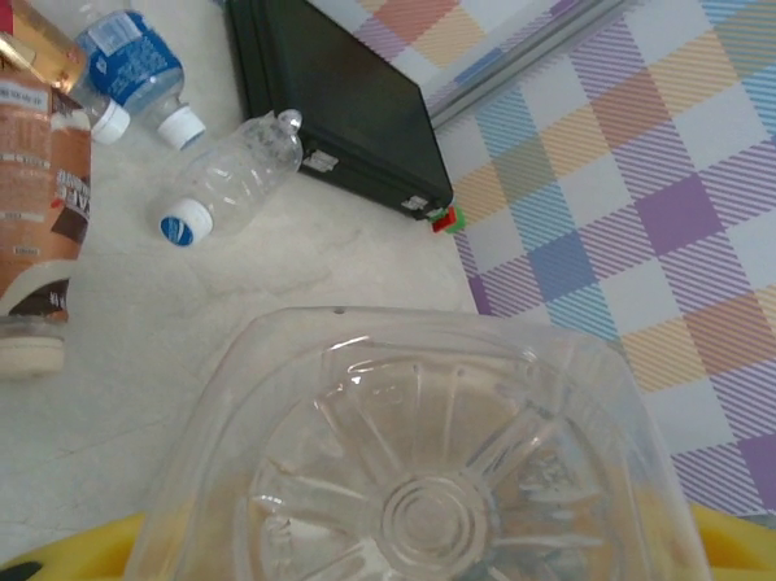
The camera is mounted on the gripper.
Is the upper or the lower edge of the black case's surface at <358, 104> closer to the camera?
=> Lower.
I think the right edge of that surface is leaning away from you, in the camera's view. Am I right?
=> Yes.
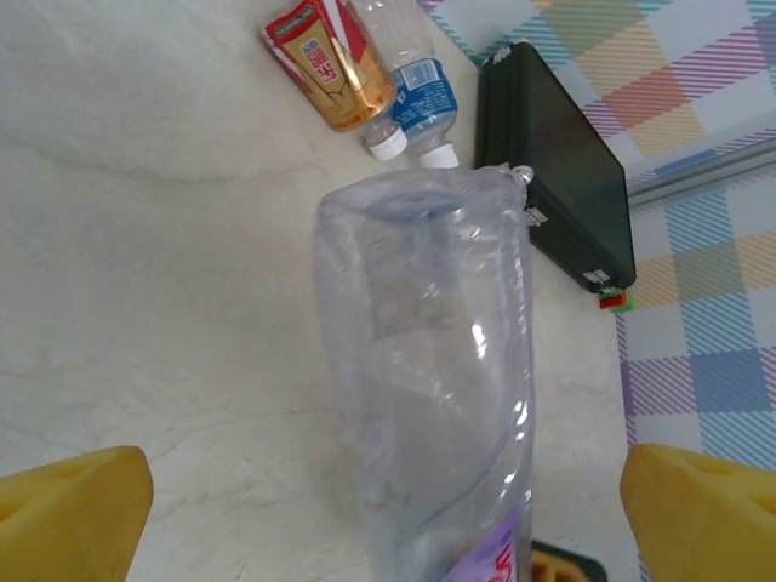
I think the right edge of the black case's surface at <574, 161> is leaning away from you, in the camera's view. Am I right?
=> Yes.
